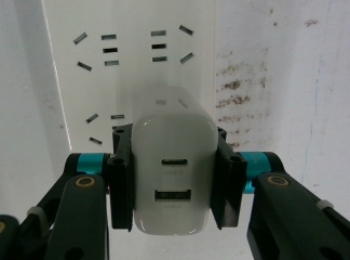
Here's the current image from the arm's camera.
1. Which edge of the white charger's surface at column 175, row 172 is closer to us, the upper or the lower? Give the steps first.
Normal (right, down, forward): x=0.16, y=0.29, z=-0.94
Result: Upper.
